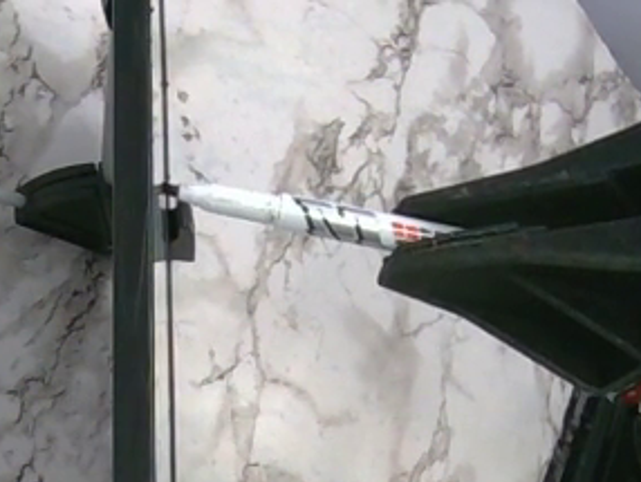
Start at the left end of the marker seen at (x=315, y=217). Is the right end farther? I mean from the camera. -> Yes.
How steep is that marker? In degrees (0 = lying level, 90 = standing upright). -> 29 deg.
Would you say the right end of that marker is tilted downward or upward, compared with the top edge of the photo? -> Downward.
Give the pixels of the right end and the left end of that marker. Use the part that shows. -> (x=457, y=242) and (x=175, y=193)
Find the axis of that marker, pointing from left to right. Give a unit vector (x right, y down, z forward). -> (0.97, 0.18, 0.16)
